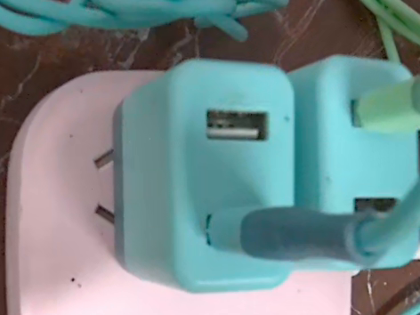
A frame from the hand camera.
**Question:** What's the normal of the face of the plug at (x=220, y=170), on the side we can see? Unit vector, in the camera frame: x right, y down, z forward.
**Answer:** (0.38, -0.09, -0.92)

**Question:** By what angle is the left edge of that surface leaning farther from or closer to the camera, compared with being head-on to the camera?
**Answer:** 24° closer

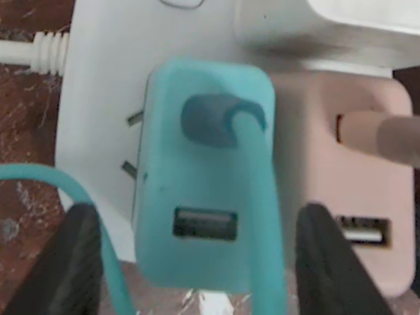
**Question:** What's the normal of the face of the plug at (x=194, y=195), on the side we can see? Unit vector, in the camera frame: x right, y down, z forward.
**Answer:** (0.08, 0.19, -0.98)

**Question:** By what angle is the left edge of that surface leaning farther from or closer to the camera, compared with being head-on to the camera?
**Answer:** 3° closer

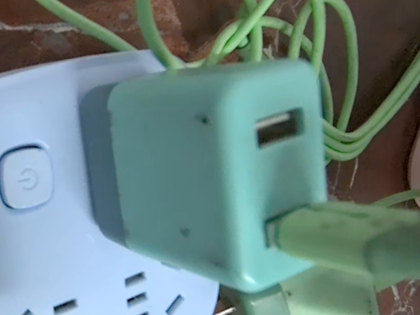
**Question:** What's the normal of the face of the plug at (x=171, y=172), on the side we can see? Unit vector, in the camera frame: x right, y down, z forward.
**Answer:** (-0.64, 0.23, -0.74)

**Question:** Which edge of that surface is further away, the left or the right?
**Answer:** Left

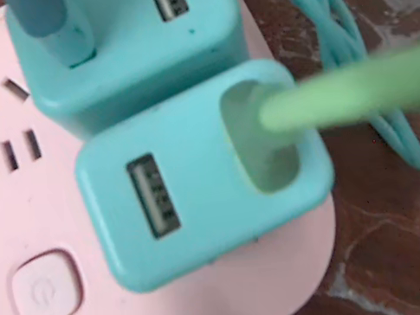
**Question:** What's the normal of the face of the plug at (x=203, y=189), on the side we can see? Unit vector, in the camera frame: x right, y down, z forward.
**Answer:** (-0.05, -0.04, -1.00)

